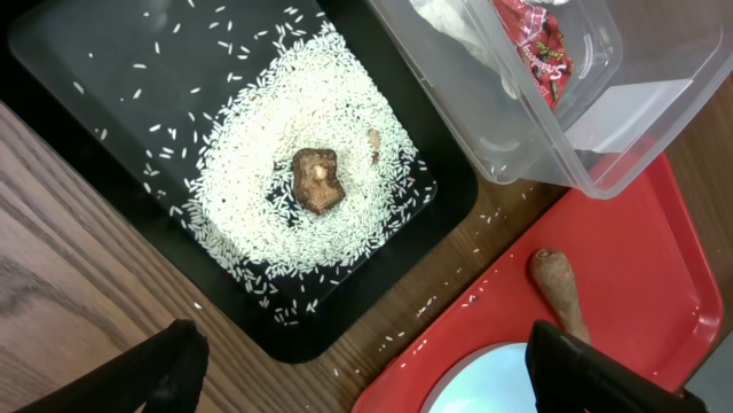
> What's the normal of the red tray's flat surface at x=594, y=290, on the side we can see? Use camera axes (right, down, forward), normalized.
[0.34, 0.12, -0.93]
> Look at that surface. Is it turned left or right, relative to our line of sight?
Right
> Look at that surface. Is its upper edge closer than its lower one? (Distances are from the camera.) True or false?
True
